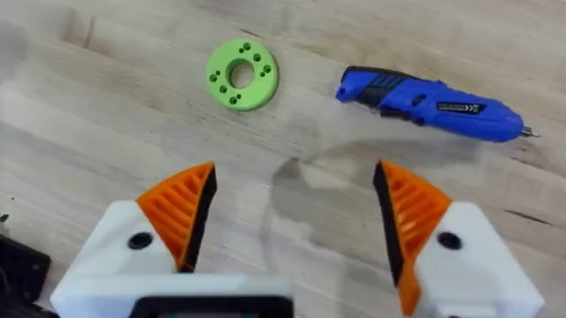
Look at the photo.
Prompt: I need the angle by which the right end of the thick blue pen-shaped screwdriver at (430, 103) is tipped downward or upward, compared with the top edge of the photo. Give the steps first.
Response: Ends: right (538, 137); left (342, 76)
Result: 17° downward

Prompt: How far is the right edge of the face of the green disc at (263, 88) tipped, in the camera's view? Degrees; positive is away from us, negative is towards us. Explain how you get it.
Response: Normal (right, down, forward): [-0.13, 0.02, -0.99]
Result: -11

